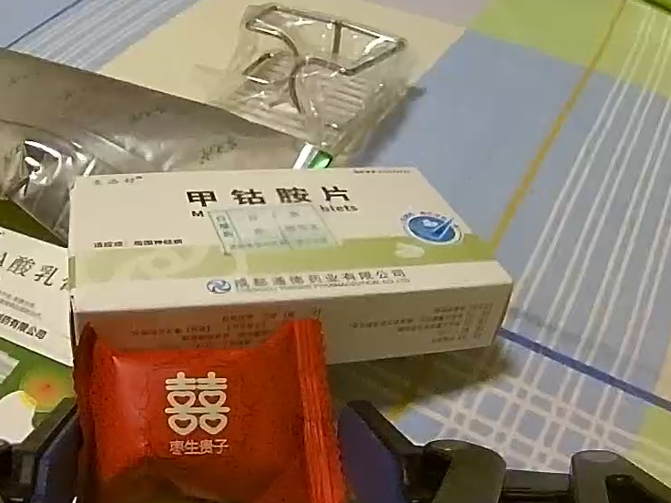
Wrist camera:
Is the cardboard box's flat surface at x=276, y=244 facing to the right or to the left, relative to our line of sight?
right
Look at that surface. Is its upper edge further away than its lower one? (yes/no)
yes
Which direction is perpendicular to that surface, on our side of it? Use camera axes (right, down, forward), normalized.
x=0.15, y=-0.81, z=-0.56
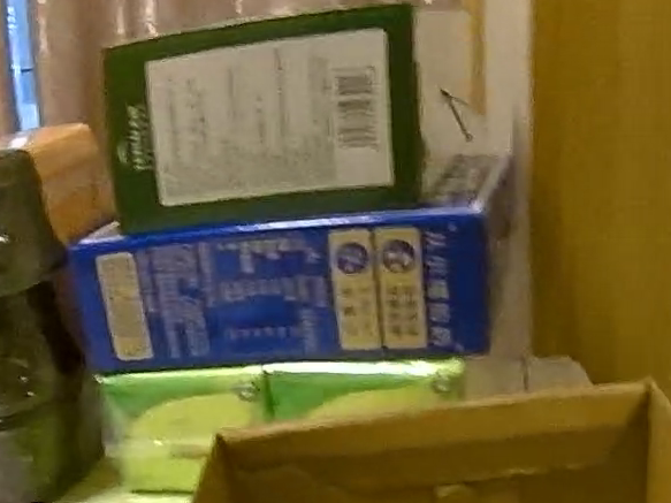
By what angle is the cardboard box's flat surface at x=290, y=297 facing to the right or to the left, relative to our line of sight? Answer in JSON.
{"direction": "left", "degrees": 19}
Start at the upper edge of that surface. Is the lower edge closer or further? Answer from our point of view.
further
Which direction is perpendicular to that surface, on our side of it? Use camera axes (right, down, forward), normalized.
x=-0.26, y=0.27, z=-0.93
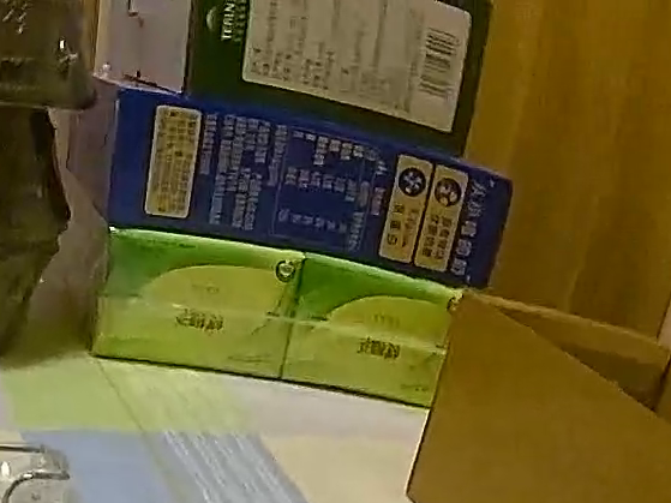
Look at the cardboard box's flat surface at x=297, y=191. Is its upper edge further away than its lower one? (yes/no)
no
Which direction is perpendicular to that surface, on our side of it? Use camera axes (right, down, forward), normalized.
x=0.35, y=0.27, z=-0.90
